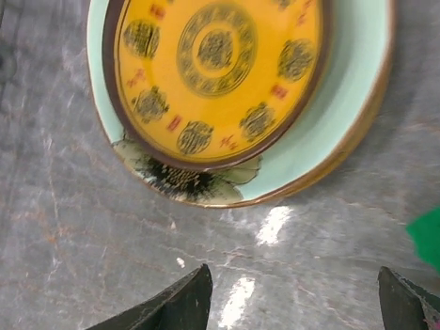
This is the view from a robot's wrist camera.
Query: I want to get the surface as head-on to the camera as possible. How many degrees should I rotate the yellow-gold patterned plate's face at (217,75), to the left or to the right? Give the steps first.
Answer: Normal (right, down, forward): x=-0.52, y=-0.10, z=-0.85
Result: turn it 33 degrees right
